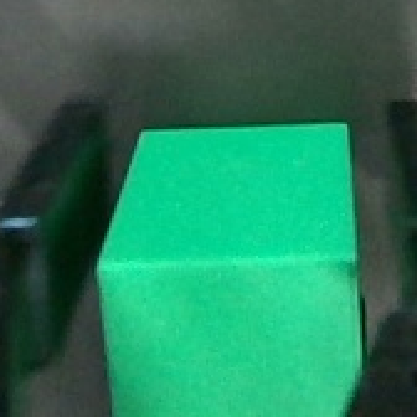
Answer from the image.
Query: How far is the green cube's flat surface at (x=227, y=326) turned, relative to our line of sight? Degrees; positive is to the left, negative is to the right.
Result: 3
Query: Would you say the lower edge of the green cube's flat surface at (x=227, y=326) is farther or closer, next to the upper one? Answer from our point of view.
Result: Farther.
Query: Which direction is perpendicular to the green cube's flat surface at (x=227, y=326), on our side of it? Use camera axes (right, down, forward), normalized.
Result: x=-0.06, y=0.49, z=-0.87
